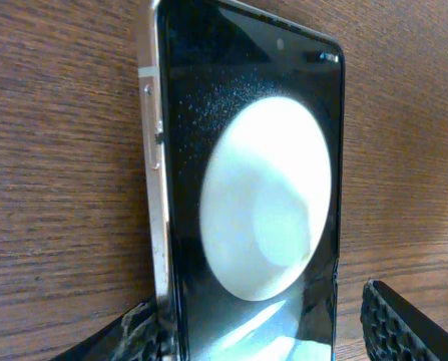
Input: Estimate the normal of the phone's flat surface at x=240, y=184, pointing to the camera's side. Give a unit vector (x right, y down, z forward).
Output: [0.51, 0.13, -0.85]
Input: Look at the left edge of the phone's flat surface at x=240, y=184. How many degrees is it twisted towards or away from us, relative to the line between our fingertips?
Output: Towards us by 41 deg.
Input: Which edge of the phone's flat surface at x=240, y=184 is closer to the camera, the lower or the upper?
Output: The upper edge.
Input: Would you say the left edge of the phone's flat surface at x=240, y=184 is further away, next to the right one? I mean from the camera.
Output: Nope.
